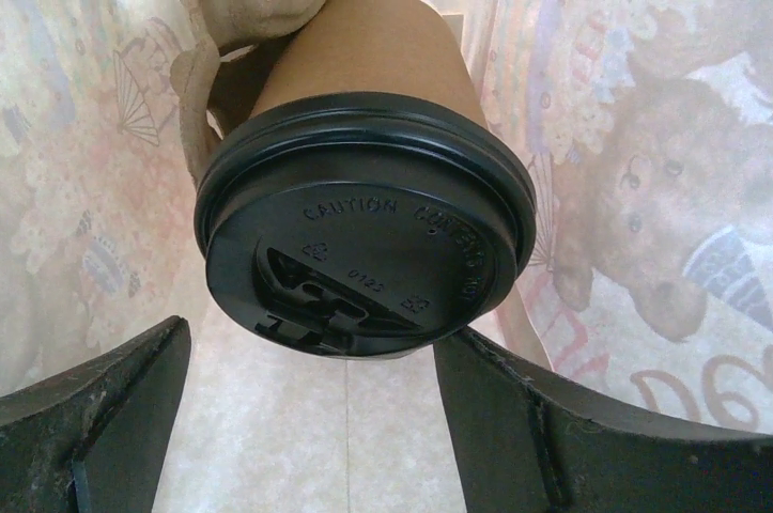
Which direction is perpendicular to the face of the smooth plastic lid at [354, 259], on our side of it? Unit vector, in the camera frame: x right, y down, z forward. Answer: x=-0.02, y=0.75, z=-0.66
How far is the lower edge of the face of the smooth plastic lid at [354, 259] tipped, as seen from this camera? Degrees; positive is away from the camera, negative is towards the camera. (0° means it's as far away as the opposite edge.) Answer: 49
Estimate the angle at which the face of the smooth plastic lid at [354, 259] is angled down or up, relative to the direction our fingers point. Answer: Up by 1 deg.
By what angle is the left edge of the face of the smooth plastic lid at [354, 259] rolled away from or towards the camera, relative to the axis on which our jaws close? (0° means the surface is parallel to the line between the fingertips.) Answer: Away from the camera by 6 deg.
